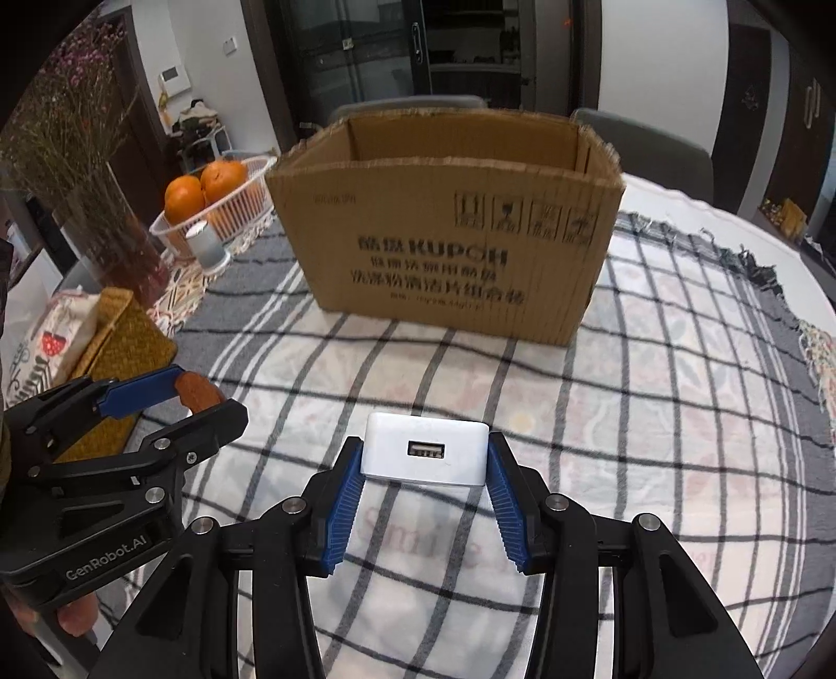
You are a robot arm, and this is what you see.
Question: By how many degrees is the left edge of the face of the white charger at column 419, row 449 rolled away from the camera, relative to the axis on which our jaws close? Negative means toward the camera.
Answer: 1

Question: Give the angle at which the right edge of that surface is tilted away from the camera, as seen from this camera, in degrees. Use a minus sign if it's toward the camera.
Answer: -1

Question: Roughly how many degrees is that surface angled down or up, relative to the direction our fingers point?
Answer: Up by 33°

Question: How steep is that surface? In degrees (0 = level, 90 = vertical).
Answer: 18°

